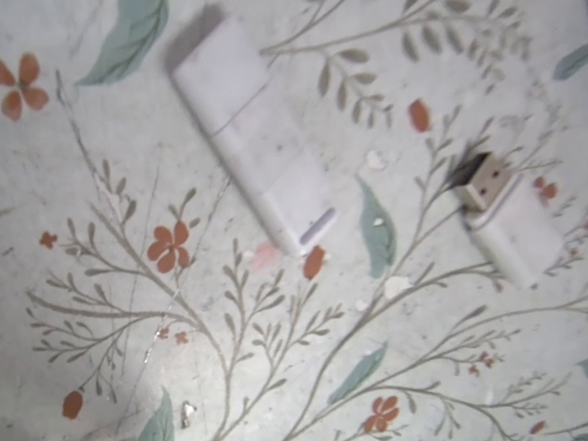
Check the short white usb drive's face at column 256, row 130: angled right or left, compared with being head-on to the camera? Right
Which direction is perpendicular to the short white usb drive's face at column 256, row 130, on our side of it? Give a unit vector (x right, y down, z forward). (0.58, 0.01, -0.82)
